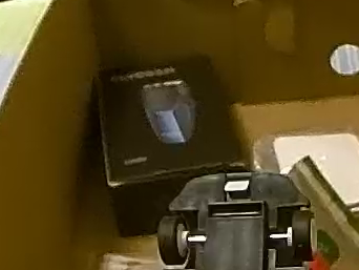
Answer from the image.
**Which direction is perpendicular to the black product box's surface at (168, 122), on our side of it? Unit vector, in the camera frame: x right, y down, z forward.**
(-0.08, -0.80, -0.60)

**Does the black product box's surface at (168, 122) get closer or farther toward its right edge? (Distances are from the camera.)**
closer

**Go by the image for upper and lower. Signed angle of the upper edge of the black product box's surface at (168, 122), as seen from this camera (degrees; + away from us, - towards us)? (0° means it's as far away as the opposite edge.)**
54

